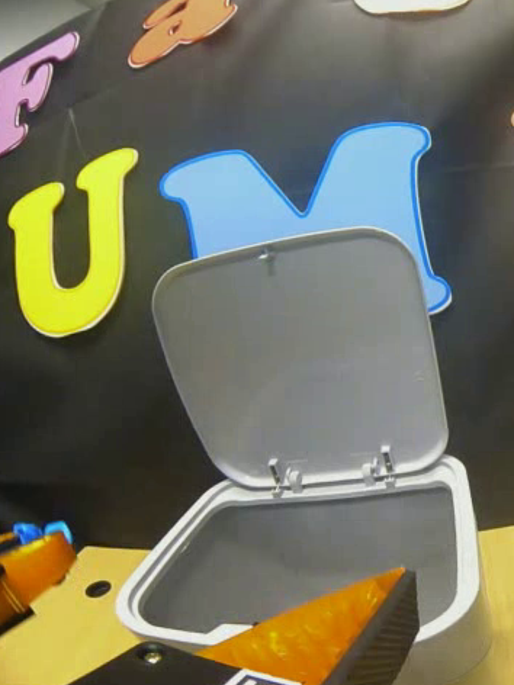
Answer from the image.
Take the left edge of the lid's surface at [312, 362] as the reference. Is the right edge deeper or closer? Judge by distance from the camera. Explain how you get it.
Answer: Normal (right, down, forward): x=-0.35, y=0.29, z=-0.89
Result: Closer.
